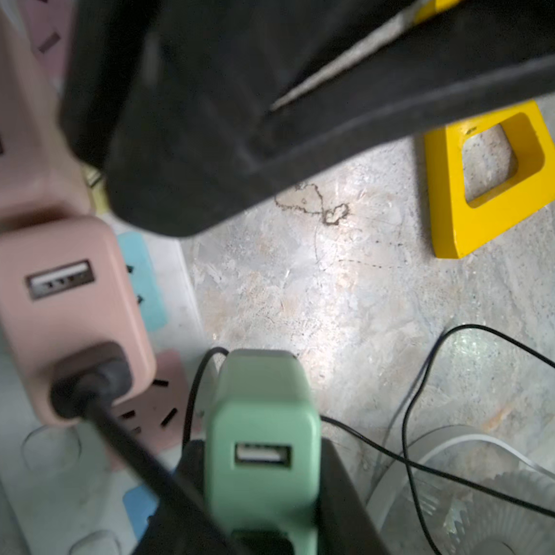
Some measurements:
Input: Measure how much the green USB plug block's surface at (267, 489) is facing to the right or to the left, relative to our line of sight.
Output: to the right by 3 degrees
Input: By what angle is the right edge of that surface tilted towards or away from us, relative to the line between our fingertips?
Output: away from us by 1 degree
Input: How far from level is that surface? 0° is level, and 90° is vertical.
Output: 17 degrees
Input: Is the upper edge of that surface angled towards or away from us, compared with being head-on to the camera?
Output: towards us
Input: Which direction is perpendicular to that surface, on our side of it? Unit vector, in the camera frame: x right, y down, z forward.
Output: [0.08, 0.18, -0.98]
